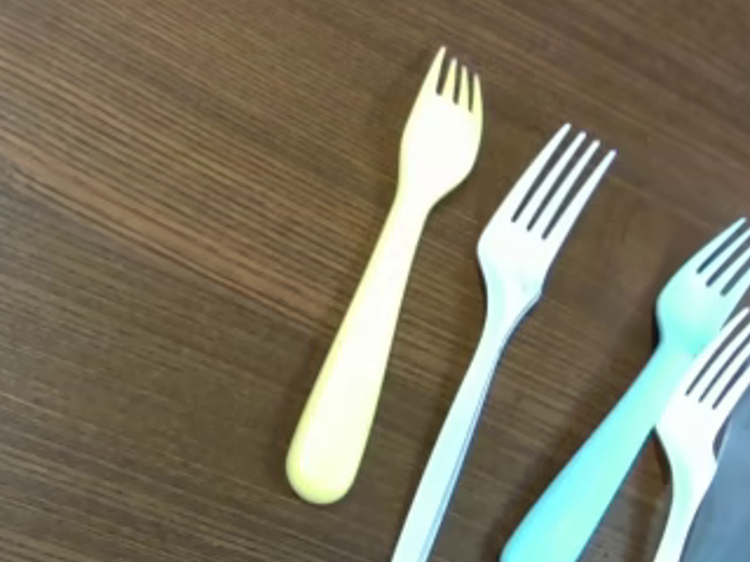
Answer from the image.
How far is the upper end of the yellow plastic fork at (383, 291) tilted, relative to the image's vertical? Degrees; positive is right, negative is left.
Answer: 21
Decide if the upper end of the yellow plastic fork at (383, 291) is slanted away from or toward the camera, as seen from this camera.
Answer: Away
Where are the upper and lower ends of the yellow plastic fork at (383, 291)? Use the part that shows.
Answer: (471, 57) and (305, 499)
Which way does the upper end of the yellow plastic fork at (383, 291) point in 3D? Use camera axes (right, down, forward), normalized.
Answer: (0.31, -0.85, 0.42)
